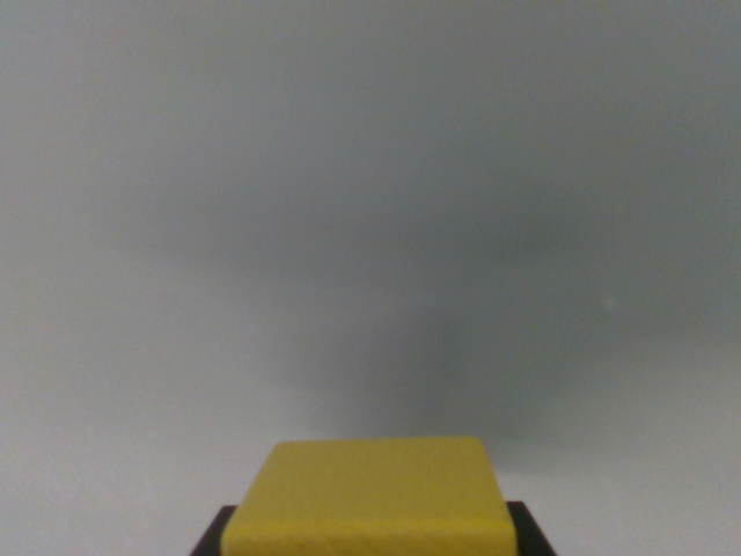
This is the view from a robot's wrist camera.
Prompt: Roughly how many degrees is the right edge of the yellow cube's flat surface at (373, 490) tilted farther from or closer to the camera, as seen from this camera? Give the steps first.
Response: Normal (right, down, forward): (-0.04, -0.98, -0.18)
Result: 5° closer

